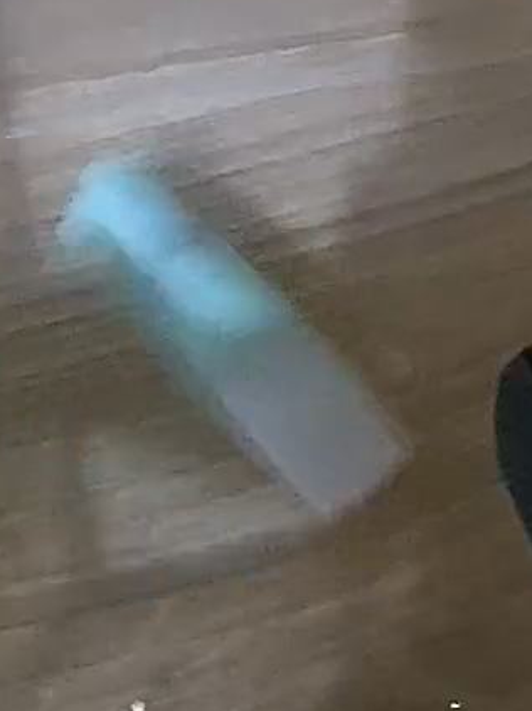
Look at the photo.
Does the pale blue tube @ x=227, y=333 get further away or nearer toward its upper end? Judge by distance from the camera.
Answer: Further away.
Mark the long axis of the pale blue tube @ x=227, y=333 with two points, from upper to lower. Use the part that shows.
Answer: x=85, y=167 and x=371, y=496
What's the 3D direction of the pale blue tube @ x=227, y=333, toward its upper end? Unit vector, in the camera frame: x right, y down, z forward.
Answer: [-0.65, -0.74, 0.19]
